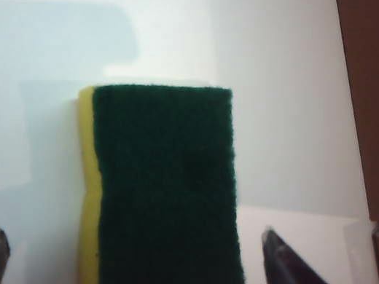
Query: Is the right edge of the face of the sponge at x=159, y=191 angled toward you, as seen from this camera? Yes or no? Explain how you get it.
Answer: Normal (right, down, forward): [0.56, -0.01, -0.83]
Result: No.
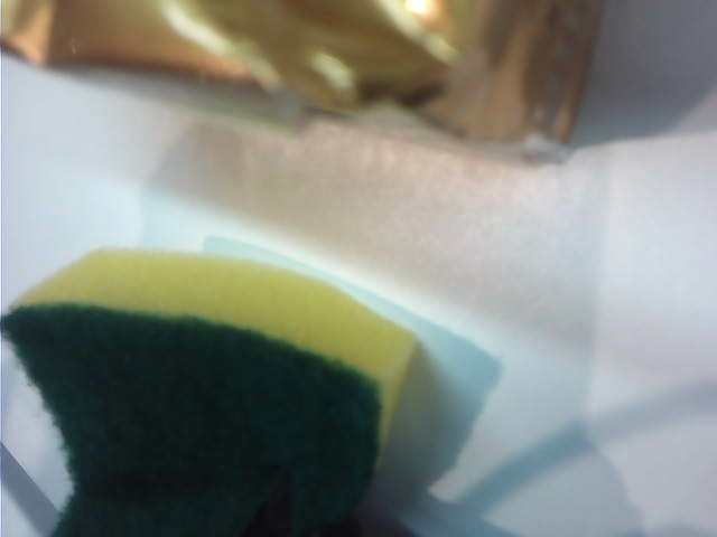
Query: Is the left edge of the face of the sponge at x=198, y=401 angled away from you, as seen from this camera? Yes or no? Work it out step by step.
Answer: Normal (right, down, forward): [-0.19, 0.21, -0.96]
Result: Yes.
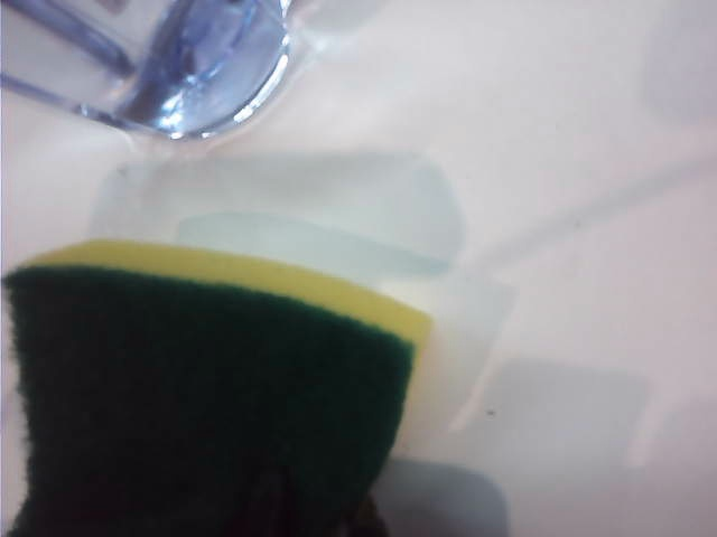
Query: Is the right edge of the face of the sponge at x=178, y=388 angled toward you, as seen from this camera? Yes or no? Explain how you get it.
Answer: Normal (right, down, forward): [-0.32, -0.05, -0.95]
Result: Yes.
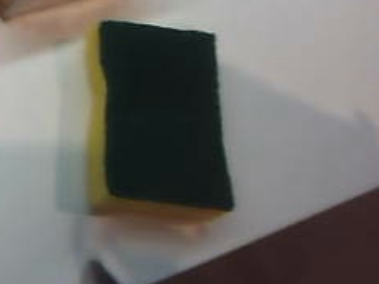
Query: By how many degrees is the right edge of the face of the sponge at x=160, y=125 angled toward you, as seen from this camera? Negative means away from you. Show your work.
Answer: Normal (right, down, forward): [0.48, -0.28, -0.83]
Result: -28
